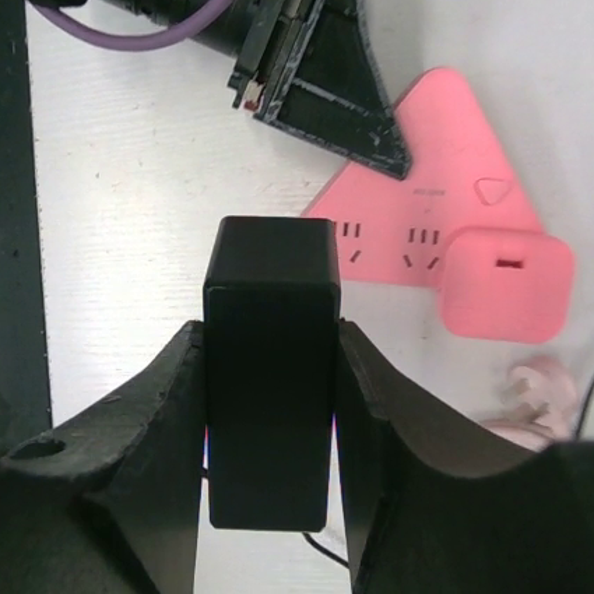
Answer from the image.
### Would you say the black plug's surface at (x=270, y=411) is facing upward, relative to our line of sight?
No

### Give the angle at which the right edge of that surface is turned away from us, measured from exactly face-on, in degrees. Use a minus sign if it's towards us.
-2

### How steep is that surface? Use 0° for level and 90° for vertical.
20 degrees

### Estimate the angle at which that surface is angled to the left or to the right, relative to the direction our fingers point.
1 degree to the left

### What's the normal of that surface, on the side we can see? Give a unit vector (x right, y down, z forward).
(0.01, 0.38, -0.92)

